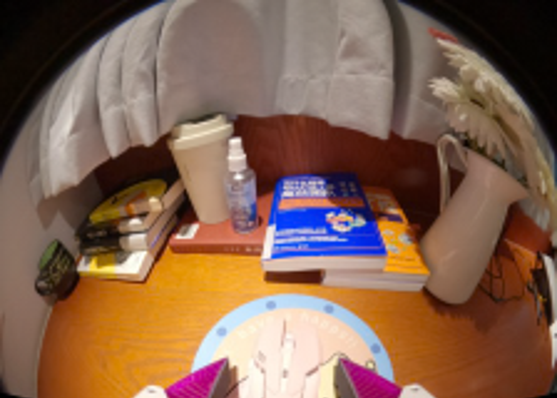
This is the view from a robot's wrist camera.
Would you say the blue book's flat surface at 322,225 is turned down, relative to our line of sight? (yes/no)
No.

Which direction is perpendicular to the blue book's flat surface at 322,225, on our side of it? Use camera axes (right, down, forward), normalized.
(-0.15, -0.85, -0.51)

